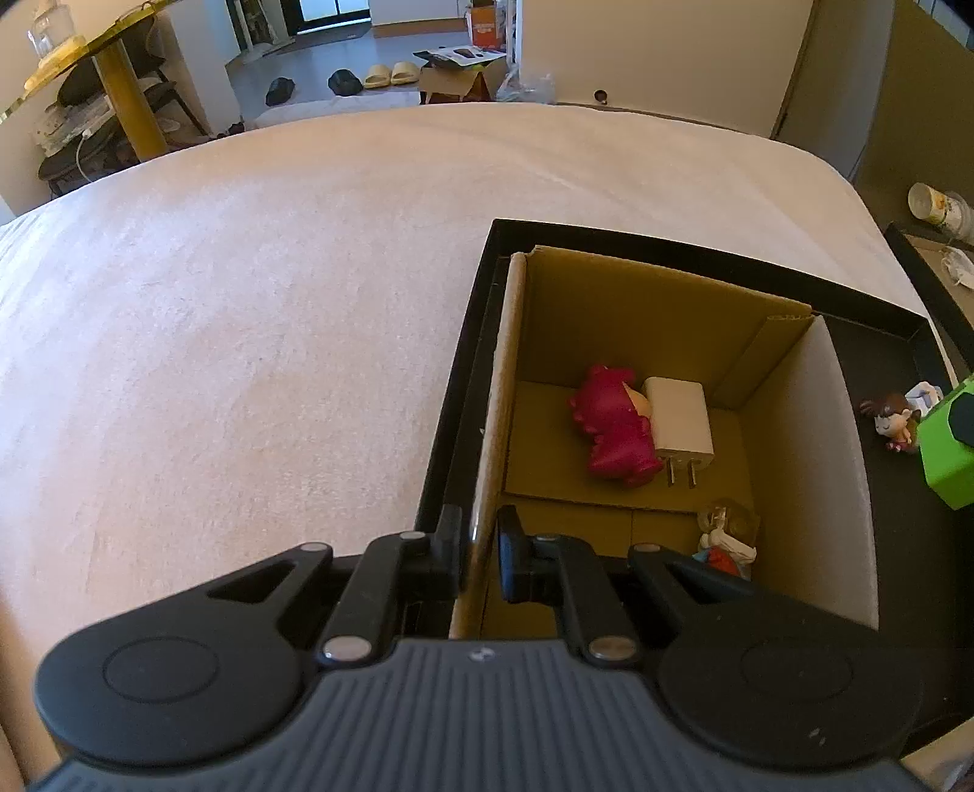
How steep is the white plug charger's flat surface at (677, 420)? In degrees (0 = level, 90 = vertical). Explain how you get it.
Normal (right, down, forward): [-0.05, -0.50, -0.86]
Up: [-0.03, -0.50, -0.86]
Result: 1°
